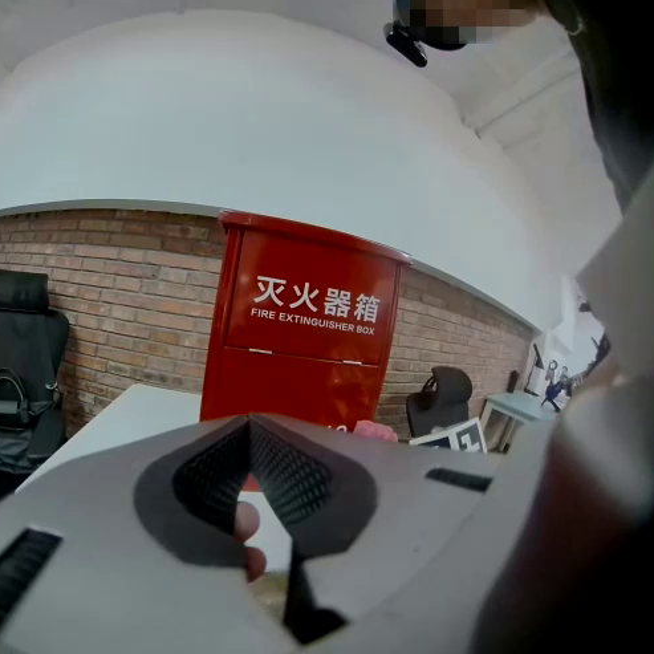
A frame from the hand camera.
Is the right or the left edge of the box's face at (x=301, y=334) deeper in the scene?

The right edge.

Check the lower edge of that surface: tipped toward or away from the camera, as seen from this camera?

Away from the camera.

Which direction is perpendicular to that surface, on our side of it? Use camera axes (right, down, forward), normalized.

(0.40, 0.11, -0.91)

